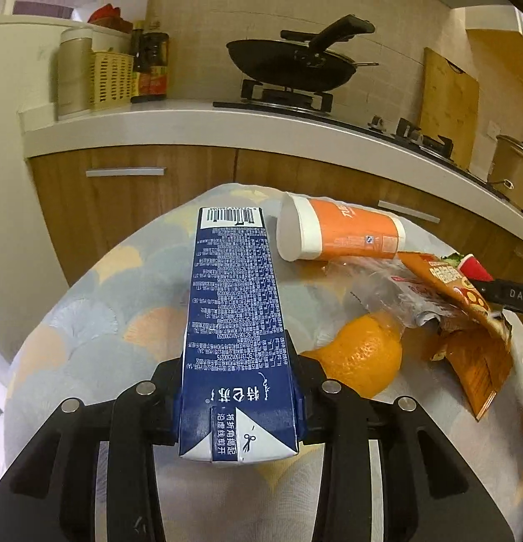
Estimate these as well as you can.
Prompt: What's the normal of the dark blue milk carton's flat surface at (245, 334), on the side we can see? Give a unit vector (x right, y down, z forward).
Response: [0.06, -0.68, -0.73]

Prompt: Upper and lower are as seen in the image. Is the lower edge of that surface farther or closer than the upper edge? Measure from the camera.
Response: Closer.

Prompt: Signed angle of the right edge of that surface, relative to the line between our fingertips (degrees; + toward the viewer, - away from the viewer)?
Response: 1

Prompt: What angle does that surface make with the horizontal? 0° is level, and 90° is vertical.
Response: 8 deg.

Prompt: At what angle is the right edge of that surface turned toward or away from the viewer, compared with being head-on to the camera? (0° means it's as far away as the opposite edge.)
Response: Away by 1 deg.

